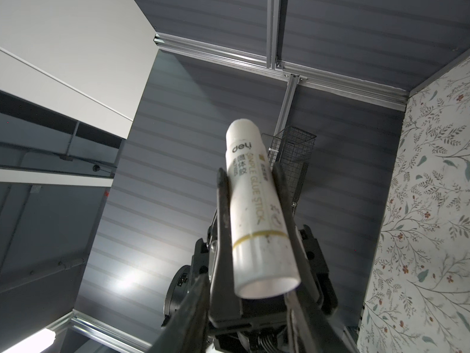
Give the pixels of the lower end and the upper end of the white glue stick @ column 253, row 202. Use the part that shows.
column 267, row 297 and column 240, row 119
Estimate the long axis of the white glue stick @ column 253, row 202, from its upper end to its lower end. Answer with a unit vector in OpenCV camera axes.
(0.08, 0.78, -0.62)
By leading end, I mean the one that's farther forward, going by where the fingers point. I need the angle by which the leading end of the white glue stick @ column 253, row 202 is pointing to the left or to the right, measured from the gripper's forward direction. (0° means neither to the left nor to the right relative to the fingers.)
to the left by 7 deg
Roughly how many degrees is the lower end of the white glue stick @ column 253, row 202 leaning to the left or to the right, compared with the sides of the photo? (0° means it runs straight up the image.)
to the right by 9 deg
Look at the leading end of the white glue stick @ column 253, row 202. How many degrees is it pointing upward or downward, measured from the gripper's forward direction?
upward by 23 deg
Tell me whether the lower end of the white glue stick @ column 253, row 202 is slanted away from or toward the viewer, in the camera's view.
toward the viewer
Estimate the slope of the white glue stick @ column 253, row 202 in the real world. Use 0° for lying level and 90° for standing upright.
24 deg
